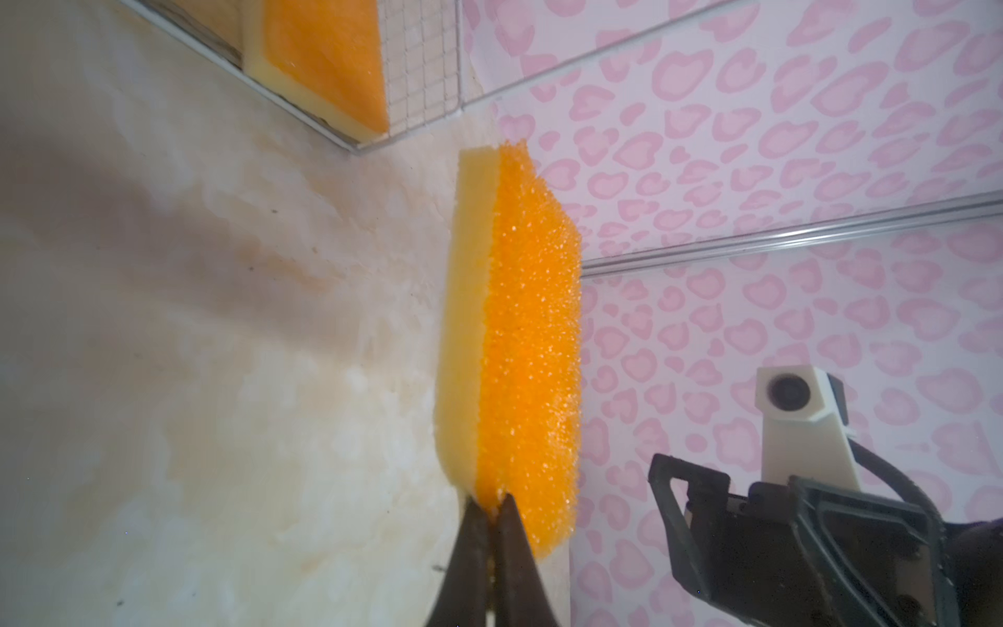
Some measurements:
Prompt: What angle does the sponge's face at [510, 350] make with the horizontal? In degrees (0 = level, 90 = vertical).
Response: 9 deg

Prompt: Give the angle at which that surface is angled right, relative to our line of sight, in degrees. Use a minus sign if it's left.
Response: 63

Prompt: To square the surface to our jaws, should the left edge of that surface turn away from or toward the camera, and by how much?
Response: turn it away from the camera by 59 deg

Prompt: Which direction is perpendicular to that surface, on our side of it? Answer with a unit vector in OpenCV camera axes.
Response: (0.88, -0.04, -0.48)

